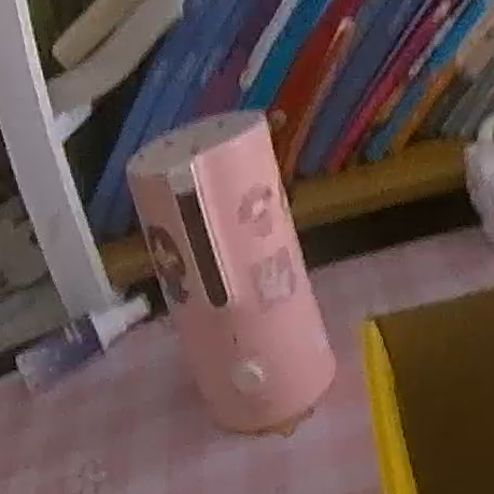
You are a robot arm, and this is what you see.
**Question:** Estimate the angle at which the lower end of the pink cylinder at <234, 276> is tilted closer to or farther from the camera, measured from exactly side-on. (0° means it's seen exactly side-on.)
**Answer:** farther from the camera by 24 degrees

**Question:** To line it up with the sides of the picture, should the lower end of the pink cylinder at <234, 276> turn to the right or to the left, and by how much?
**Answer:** turn it to the left by 17 degrees

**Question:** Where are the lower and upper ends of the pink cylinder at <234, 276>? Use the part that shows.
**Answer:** <285, 426> and <194, 122>

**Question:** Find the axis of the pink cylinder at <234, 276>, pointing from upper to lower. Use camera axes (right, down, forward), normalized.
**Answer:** x=0.28, y=0.89, z=0.36

